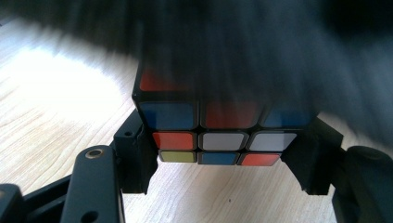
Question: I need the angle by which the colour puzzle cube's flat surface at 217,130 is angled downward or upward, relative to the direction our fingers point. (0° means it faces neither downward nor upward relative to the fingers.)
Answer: 28° down.

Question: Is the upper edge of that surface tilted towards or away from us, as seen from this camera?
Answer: Towards.

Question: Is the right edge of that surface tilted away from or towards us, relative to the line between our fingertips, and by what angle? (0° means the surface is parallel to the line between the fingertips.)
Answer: 1° towards.

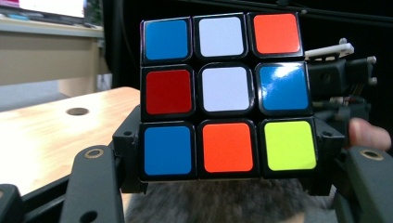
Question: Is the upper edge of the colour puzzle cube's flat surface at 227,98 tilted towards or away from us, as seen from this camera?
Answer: Away.

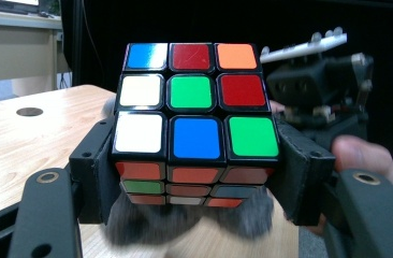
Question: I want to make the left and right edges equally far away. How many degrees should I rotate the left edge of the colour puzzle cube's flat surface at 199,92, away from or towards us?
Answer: Turn it 6° away from us.

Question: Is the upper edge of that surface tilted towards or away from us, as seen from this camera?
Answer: Away.

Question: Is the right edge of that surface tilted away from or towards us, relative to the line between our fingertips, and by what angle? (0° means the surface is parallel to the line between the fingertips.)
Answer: 2° towards.

